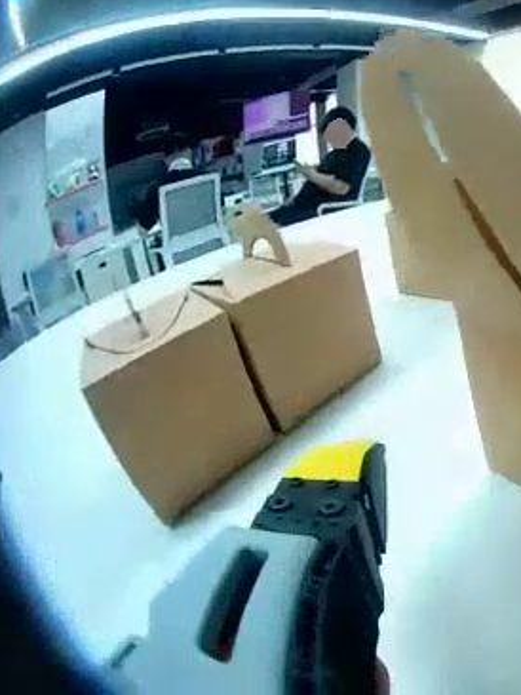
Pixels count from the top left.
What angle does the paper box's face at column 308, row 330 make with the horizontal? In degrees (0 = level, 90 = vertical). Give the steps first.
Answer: Normal (right, down, forward): (0.44, 0.20, -0.87)
Up: (-0.33, -0.86, -0.38)
Result: 90 degrees
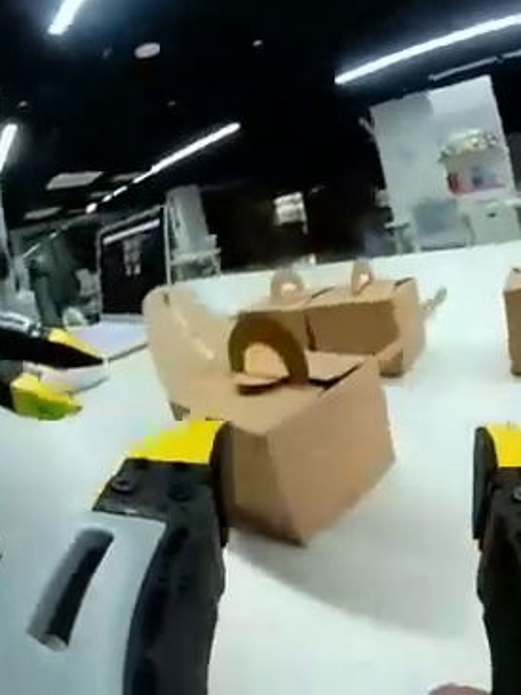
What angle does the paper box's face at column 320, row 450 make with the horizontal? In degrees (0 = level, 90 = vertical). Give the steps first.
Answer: Normal (right, down, forward): (0.63, 0.10, -0.77)
Up: (-0.23, -0.93, -0.29)
Result: 89 degrees
